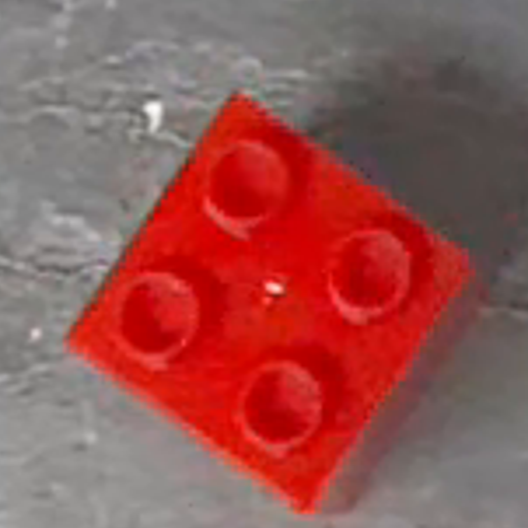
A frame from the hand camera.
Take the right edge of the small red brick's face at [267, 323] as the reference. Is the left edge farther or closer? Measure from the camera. farther
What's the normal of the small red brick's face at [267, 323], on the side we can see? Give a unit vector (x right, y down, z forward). [-0.16, -0.13, -0.98]
